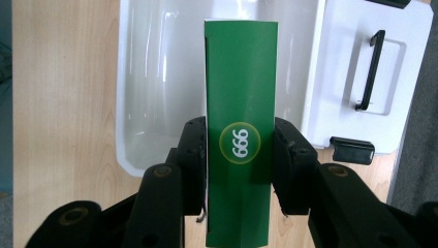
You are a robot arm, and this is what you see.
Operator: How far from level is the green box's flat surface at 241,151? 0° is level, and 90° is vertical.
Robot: 5°
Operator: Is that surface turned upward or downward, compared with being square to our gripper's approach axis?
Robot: Up
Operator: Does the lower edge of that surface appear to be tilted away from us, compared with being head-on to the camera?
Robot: Yes
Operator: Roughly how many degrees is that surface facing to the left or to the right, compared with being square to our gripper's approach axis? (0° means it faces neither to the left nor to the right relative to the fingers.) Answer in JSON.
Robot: {"direction": "right", "degrees": 1}
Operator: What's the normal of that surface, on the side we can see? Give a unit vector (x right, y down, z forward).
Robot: [0.03, 0.17, -0.98]
